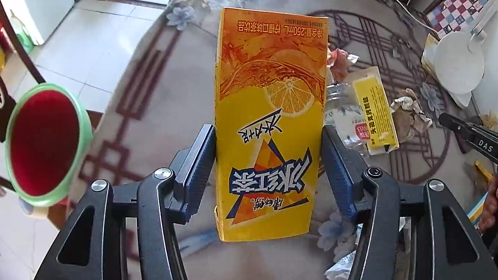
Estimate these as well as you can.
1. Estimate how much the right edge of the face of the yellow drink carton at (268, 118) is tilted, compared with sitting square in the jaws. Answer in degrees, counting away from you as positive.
10
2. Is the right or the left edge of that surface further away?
Right.
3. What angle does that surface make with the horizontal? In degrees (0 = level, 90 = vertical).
37 degrees.
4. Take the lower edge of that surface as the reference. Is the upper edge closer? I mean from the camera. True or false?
True.
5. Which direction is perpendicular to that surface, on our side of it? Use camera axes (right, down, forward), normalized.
x=0.11, y=0.30, z=-0.95
